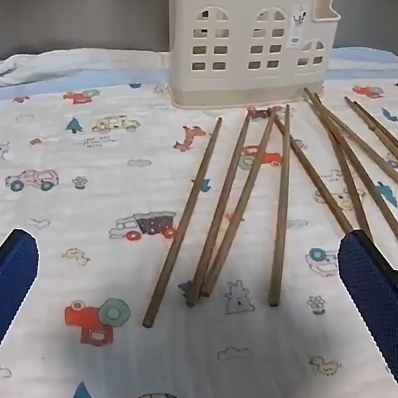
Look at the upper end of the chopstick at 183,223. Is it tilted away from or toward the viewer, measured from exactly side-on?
away
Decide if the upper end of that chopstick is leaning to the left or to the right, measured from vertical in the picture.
right
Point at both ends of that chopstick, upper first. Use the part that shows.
220,117 and 145,327
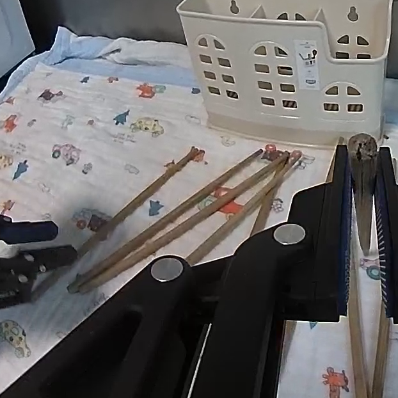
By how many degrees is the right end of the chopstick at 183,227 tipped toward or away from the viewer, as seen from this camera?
away by 3 degrees
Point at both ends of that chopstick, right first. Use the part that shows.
289,157 and 77,292
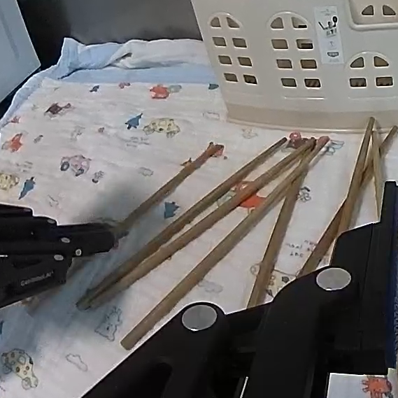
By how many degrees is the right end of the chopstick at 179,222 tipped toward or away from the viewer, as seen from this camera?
away by 6 degrees
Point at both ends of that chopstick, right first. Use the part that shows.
286,138 and 77,307
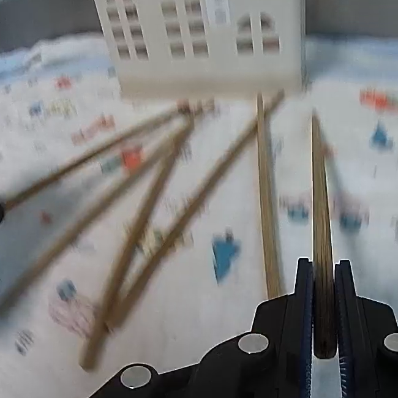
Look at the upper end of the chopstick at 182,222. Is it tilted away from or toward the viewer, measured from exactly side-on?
away
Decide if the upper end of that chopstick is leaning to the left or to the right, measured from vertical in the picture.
right
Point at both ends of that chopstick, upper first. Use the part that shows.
259,119 and 111,328
